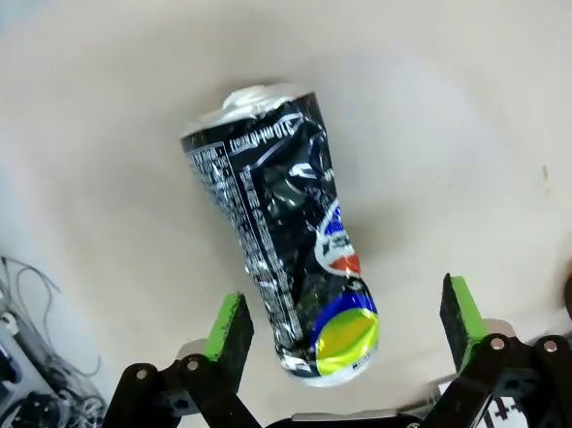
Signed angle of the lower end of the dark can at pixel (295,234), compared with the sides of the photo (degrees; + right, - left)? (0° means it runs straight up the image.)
19

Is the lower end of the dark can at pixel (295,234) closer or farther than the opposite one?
farther

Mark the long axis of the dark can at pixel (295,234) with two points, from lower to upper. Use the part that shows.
(345,381) and (244,87)

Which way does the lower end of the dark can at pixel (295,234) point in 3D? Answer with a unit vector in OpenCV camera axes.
[0.31, 0.88, 0.37]

